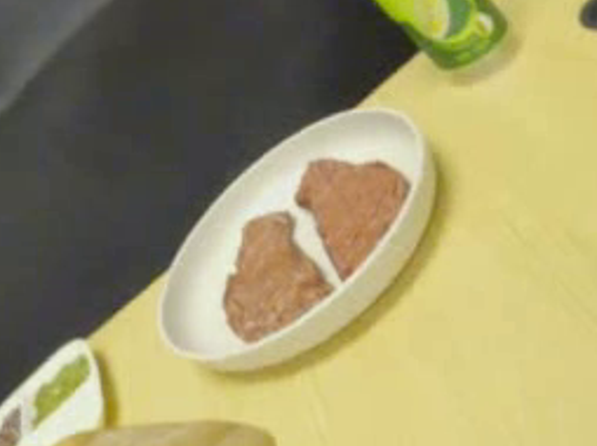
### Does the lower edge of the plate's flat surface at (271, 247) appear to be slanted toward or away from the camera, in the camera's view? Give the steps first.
Normal (right, down, forward): [-0.60, -0.61, -0.51]
Result: Toward the camera

